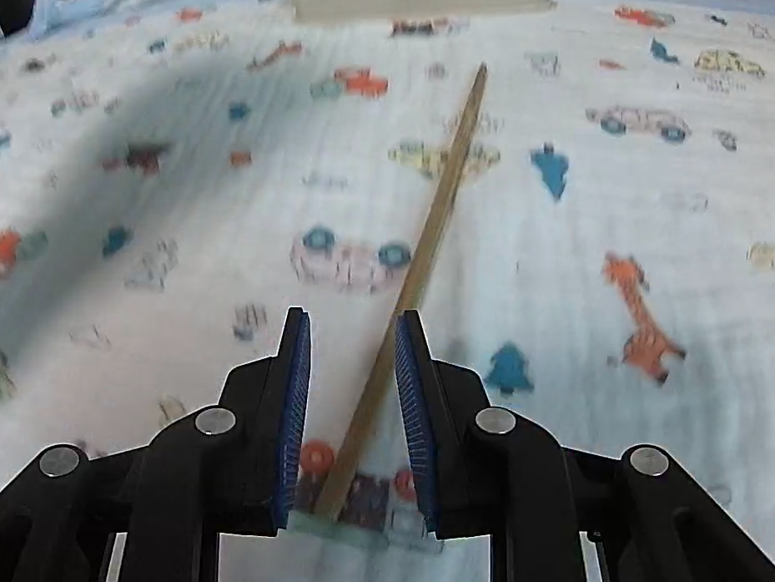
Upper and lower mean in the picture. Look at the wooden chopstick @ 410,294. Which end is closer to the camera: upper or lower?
lower
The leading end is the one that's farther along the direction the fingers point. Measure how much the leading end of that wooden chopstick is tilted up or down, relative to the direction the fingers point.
up by 32°
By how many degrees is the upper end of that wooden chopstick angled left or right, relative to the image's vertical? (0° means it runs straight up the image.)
right by 20°
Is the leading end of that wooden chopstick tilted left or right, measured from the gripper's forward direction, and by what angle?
right by 24°
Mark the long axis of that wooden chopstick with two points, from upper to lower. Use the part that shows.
484,63 and 322,518
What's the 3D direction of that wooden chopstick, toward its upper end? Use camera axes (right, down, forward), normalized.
[0.31, -0.79, 0.53]
